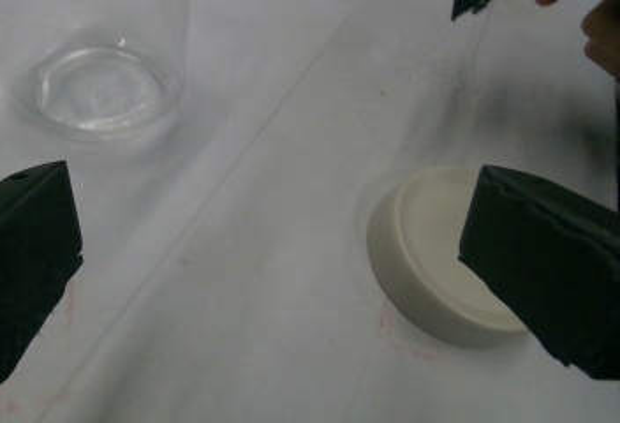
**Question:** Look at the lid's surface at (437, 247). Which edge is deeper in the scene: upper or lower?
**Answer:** the upper edge

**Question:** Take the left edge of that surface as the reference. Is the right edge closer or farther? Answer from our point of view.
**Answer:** farther

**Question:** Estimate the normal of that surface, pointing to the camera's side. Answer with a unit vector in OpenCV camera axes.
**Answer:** (0.32, -0.50, -0.81)

